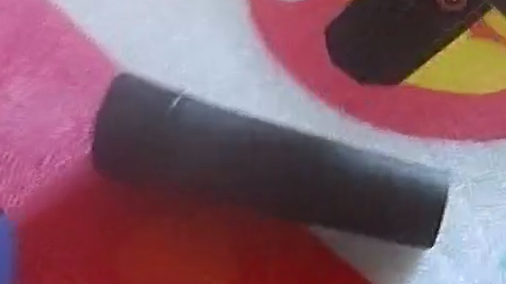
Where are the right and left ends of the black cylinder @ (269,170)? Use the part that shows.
(443,213) and (96,122)
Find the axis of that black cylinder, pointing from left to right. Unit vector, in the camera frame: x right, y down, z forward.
[0.97, 0.26, -0.03]
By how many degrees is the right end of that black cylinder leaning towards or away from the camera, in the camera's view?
0°
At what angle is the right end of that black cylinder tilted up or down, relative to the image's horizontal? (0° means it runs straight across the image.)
down by 15°
